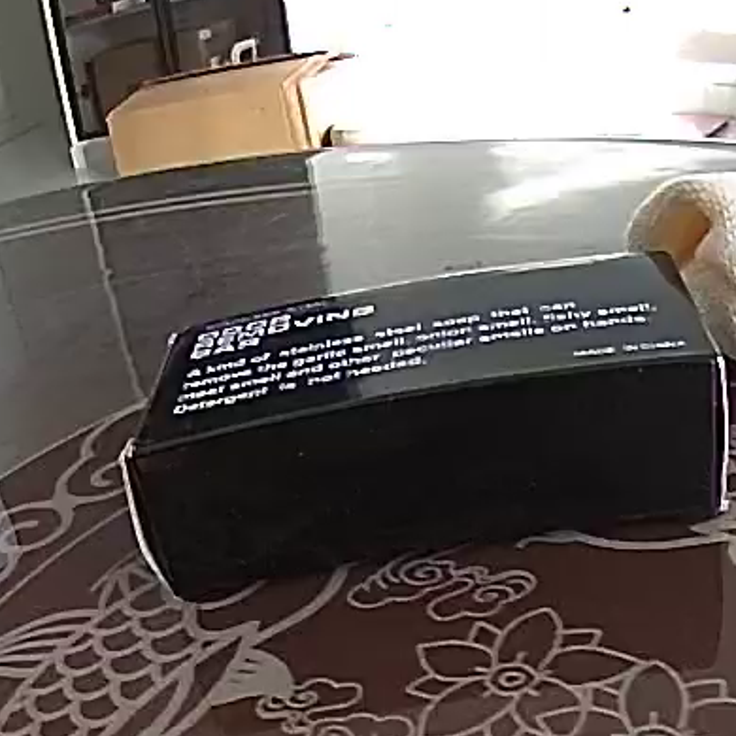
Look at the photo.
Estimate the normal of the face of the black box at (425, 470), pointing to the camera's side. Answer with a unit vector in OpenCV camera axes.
x=-0.05, y=0.40, z=-0.92
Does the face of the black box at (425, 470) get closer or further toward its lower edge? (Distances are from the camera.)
Further.
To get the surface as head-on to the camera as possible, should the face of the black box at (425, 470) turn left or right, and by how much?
0 degrees.
